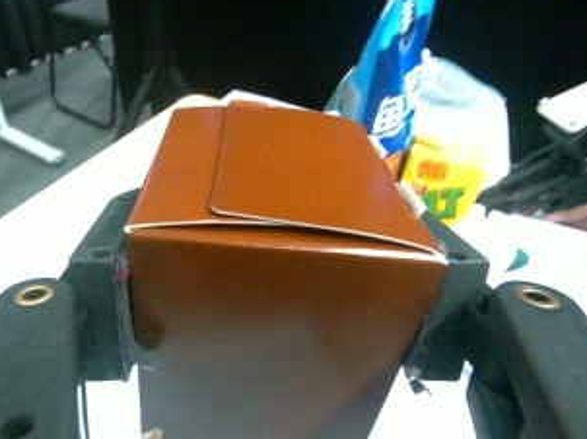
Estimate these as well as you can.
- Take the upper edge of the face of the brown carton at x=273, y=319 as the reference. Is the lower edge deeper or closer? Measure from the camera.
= Deeper
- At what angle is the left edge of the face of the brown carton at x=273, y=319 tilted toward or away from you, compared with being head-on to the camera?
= 4° toward
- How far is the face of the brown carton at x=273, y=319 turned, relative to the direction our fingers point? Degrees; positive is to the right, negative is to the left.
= -3
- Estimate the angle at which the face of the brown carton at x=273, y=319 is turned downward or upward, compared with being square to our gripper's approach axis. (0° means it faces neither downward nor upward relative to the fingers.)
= 9° down
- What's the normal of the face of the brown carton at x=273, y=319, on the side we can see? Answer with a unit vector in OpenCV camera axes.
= x=0.11, y=0.48, z=-0.87
